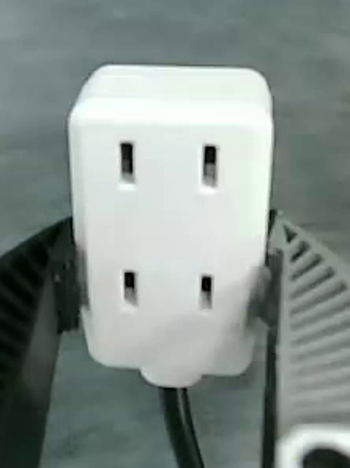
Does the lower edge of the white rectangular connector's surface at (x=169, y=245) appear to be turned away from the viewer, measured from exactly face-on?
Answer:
yes
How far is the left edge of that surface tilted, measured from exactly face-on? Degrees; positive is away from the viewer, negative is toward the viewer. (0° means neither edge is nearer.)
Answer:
5
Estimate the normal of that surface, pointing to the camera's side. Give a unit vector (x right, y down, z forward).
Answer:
x=-0.06, y=0.59, z=-0.81
